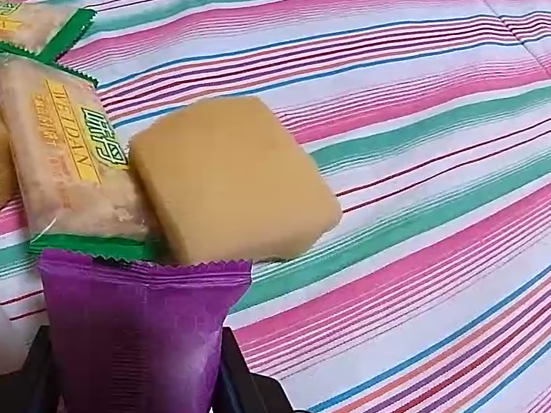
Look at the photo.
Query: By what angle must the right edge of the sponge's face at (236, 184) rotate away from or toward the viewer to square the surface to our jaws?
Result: Turn it 9 deg away from the viewer
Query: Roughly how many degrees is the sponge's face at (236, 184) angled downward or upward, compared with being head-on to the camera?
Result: 32 deg upward
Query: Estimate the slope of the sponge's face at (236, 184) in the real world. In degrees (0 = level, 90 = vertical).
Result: 4 deg
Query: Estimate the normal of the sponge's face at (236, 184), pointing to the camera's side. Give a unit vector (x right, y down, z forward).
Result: [0.12, -0.49, -0.86]
